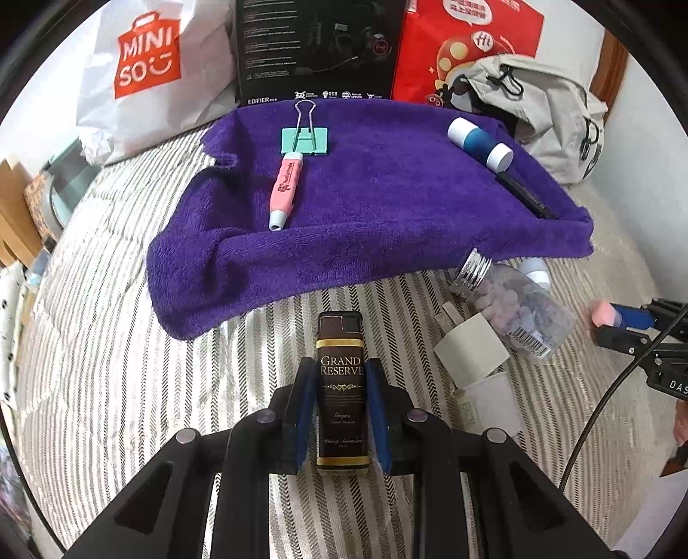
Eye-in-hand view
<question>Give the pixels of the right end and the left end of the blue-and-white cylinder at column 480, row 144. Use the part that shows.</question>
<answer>column 508, row 166 and column 450, row 125</answer>
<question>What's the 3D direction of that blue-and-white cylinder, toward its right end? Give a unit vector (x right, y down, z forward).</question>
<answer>x=0.55, y=0.73, z=-0.41</answer>
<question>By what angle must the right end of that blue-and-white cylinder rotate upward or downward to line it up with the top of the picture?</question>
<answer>Turn it up by 35 deg.</answer>
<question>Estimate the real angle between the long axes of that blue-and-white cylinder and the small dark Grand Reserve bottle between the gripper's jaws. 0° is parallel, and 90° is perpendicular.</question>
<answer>34 deg.</answer>
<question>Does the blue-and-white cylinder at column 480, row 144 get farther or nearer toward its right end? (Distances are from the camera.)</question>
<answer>Nearer.</answer>
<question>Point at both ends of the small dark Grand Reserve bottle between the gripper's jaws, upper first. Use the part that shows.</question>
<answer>column 343, row 311 and column 341, row 470</answer>
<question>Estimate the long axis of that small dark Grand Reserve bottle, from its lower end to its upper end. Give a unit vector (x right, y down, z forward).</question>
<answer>x=0.01, y=-0.85, z=0.52</answer>
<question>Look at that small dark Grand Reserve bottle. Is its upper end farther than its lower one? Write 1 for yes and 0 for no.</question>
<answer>1</answer>
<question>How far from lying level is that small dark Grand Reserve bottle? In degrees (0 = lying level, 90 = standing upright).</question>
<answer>2 deg.</answer>
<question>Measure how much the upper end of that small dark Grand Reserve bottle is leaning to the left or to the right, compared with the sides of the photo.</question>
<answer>Right by 1 deg.</answer>
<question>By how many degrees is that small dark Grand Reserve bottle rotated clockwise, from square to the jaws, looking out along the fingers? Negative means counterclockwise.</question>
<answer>1</answer>
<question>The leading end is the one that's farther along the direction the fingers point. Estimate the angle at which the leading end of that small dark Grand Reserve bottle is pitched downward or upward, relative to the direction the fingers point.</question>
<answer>Up by 47 deg.</answer>
